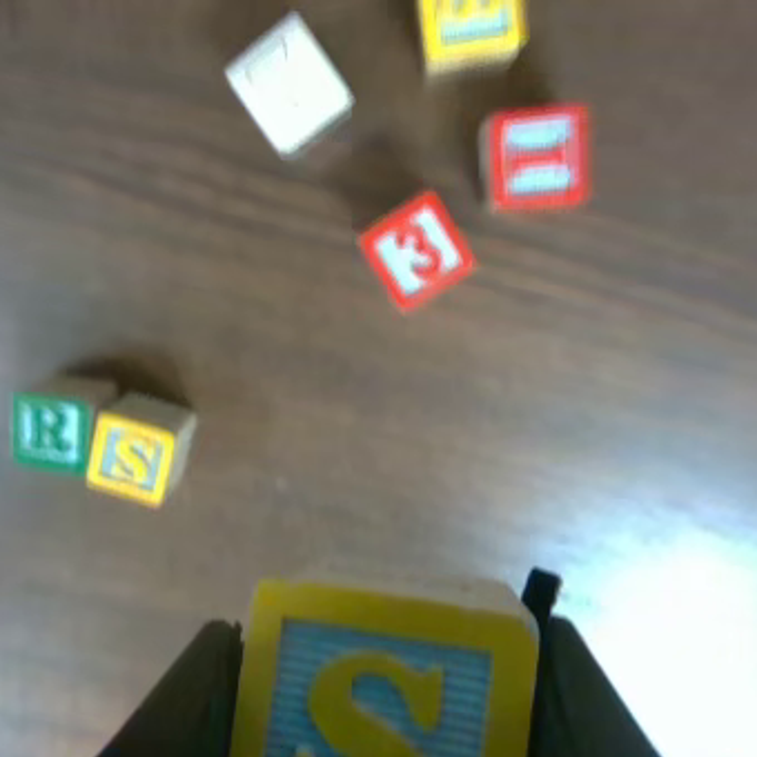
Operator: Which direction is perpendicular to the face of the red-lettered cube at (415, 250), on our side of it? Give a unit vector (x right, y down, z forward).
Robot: (-0.02, 0.25, -0.97)
